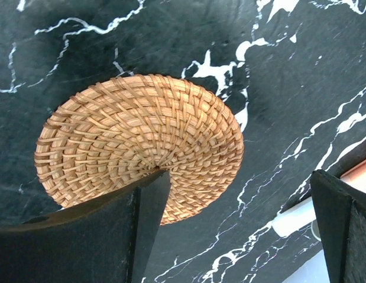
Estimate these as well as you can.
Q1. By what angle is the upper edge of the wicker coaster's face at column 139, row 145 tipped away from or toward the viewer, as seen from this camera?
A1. Toward by 33°

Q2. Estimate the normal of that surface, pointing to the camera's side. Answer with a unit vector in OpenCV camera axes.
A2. (0.11, 0.53, -0.84)

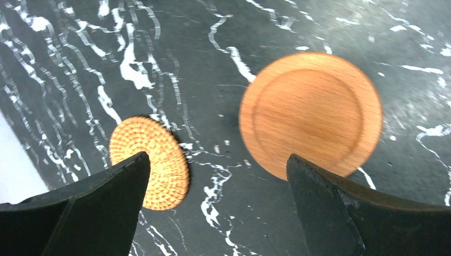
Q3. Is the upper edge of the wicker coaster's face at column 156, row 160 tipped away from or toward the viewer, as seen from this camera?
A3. Toward

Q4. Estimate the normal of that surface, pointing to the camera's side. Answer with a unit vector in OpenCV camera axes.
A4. (-0.41, 0.24, -0.88)

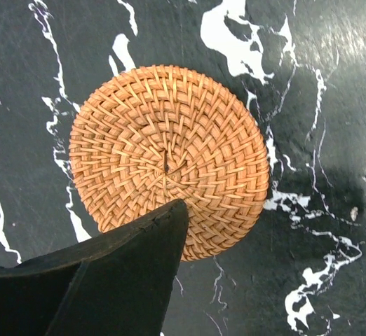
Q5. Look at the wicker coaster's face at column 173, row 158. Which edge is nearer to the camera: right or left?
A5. Right

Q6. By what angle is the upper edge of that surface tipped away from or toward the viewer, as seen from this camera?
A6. Toward by 12°

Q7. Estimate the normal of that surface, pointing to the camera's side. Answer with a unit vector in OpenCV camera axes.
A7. (-0.33, 0.22, -0.92)

